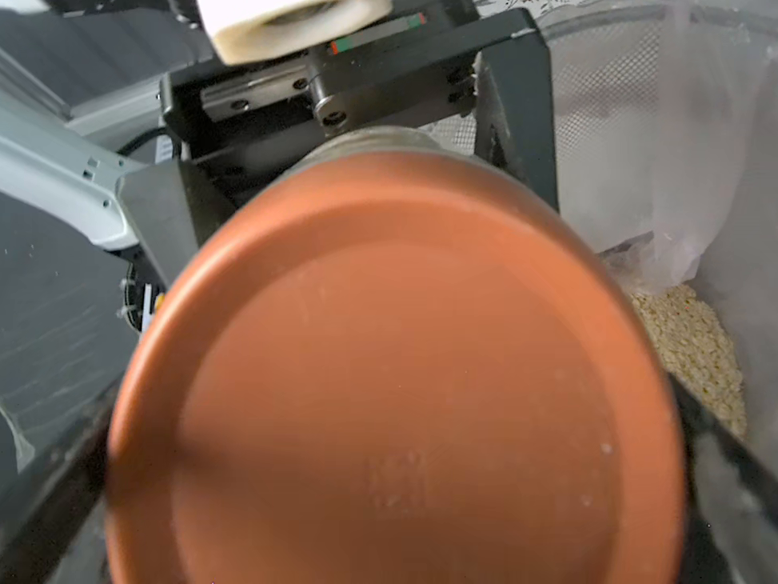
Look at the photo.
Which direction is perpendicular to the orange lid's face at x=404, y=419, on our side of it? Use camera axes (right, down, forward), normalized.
x=-0.05, y=0.36, z=-0.93
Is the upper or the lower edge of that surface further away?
lower
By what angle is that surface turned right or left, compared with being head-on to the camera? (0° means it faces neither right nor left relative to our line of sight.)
left by 2°
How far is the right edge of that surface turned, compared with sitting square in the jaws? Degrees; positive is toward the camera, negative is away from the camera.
1
